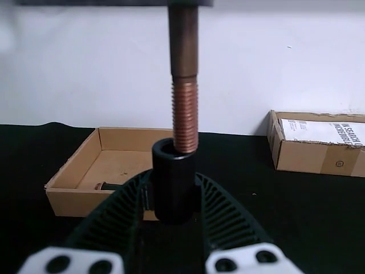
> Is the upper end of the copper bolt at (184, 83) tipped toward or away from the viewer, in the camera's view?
Toward the viewer.
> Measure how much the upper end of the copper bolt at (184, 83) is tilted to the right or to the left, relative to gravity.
To the left by 1 deg.
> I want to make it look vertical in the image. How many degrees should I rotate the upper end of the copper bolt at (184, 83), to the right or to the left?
Turn it to the right by 1 deg.
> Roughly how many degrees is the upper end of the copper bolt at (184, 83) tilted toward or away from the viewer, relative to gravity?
Away from the viewer by 4 deg.
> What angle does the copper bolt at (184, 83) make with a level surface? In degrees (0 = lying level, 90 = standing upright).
86 deg.
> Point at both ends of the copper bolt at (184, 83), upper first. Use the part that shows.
(182, 4) and (185, 153)
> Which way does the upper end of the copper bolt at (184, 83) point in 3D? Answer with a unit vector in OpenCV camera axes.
(-0.02, -0.90, -0.44)
